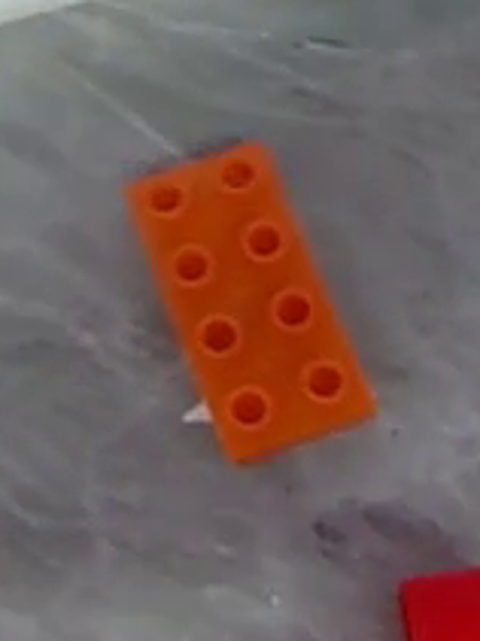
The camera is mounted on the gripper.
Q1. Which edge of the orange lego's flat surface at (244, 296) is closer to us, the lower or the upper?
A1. lower

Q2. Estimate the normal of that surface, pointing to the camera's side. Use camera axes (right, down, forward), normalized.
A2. (-0.10, -0.27, -0.96)

